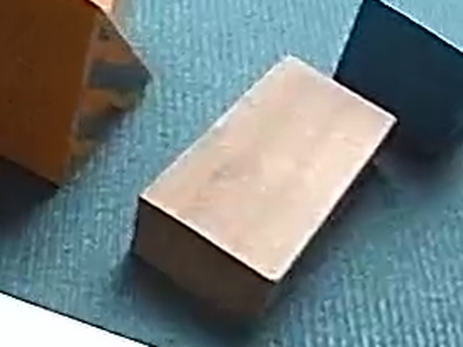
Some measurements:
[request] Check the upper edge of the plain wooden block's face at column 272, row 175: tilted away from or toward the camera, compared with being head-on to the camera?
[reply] away from the camera
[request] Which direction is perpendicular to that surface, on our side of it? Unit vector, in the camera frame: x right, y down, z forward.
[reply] (0.28, -0.70, -0.66)
